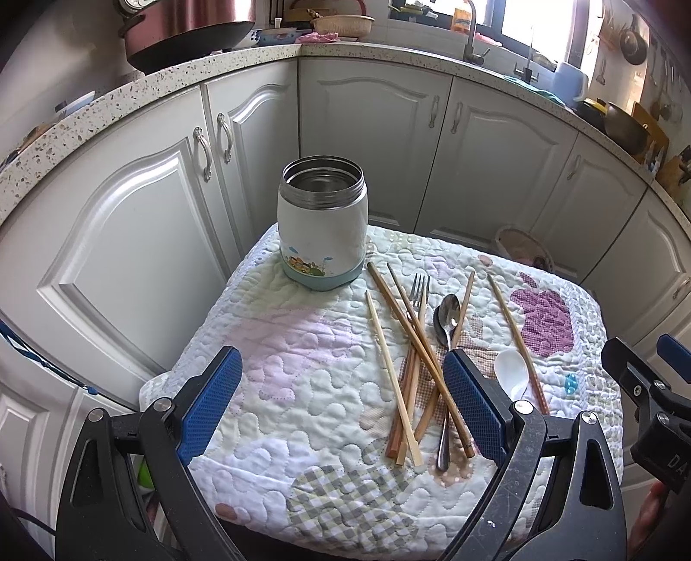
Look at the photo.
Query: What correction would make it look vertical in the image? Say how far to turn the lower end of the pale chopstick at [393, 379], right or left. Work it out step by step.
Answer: Ends: lower [417, 466]; upper [366, 290]
Result: Turn it left by 16 degrees.
